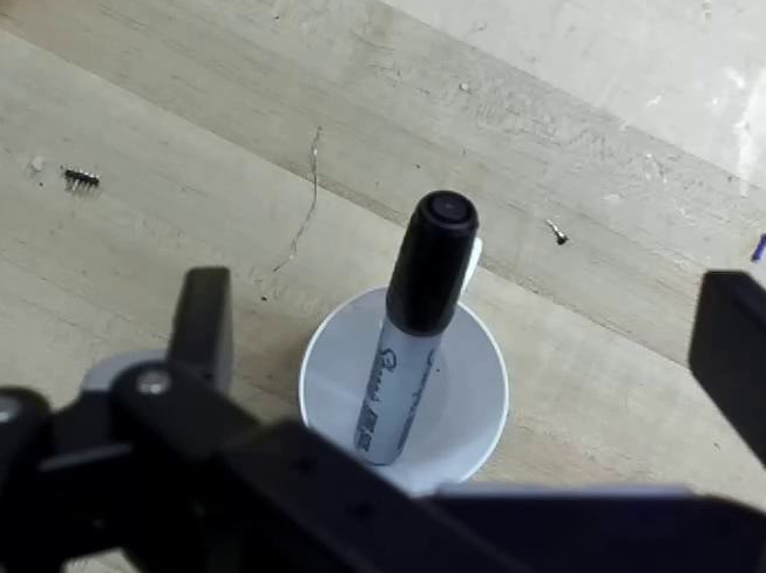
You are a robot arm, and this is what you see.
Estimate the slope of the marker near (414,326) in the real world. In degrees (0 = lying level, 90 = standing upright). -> 51°
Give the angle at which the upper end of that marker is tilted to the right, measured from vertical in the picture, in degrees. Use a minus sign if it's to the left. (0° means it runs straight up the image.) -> 16
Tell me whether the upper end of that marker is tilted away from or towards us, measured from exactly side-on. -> towards
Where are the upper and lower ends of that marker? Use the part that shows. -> (452,192) and (375,463)
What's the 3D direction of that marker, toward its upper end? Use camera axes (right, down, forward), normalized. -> (0.16, -0.68, -0.71)
